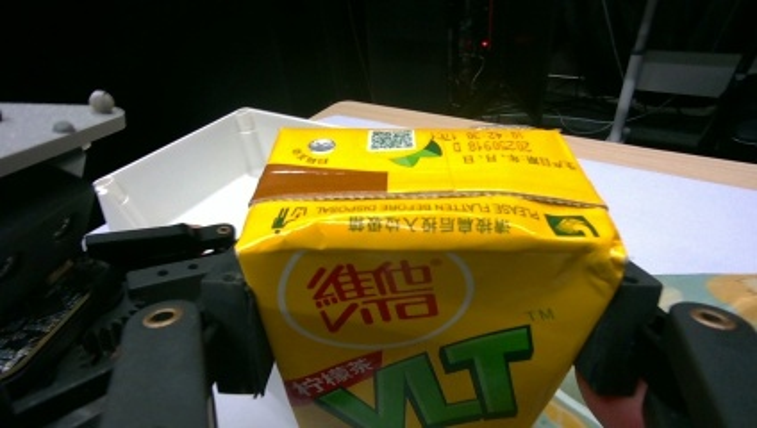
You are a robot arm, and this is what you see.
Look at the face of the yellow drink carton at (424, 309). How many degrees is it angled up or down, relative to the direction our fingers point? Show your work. Normal (right, down, forward): [-0.03, 0.52, -0.85]
Fingers: [-0.01, -0.31, 0.95]
Result: 14° down
